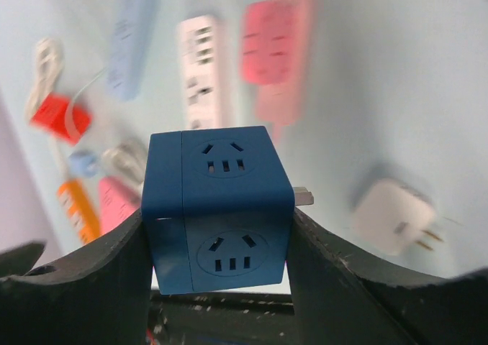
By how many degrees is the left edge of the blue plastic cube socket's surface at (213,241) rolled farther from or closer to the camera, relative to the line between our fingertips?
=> closer by 6°
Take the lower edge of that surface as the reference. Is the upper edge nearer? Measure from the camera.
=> yes
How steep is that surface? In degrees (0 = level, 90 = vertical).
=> 44°
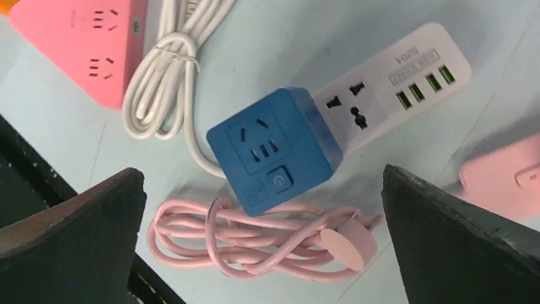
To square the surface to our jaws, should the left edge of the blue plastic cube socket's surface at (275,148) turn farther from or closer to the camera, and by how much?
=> turn it closer to the camera by 18°
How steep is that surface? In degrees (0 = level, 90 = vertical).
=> 3°
